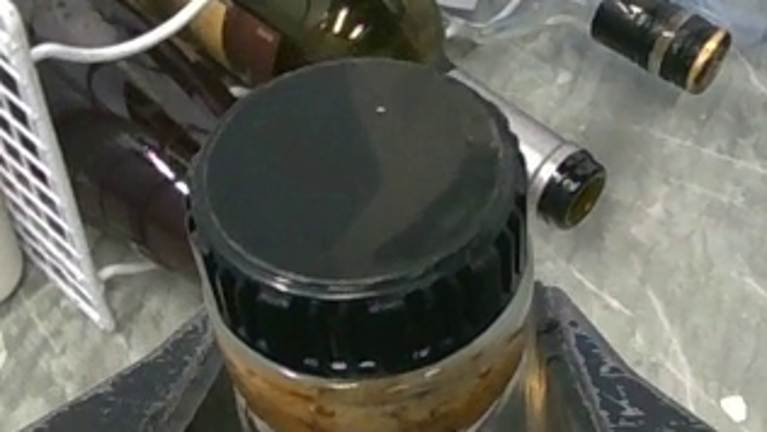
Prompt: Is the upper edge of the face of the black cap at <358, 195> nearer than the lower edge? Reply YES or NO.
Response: NO

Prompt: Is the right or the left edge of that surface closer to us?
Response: The right edge.

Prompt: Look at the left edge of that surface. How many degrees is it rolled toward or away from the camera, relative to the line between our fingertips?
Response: Away from the camera by 4°.

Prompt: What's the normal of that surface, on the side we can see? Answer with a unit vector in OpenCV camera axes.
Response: x=-0.12, y=-0.64, z=-0.76

